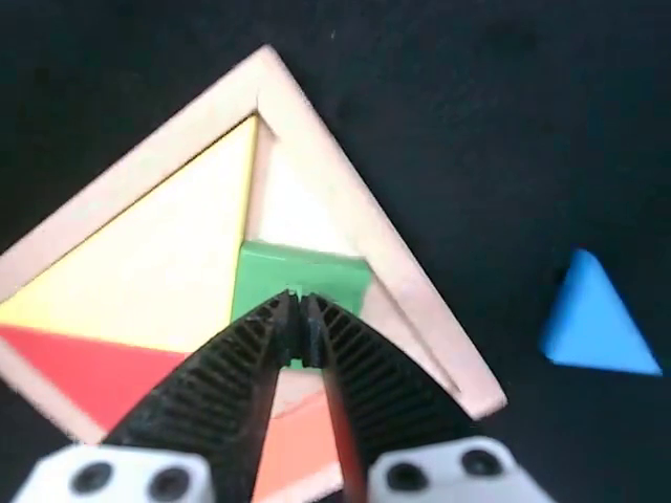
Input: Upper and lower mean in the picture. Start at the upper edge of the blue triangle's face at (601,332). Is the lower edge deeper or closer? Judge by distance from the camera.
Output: Deeper
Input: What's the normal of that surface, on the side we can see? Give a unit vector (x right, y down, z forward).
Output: x=0.04, y=0.37, z=-0.93
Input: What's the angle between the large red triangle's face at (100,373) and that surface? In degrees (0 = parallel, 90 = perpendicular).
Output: 0 deg
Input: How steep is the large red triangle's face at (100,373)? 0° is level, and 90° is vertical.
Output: 1 deg
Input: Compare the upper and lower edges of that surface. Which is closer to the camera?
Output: Upper
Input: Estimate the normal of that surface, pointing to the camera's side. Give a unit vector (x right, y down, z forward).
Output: x=0.04, y=0.37, z=-0.93
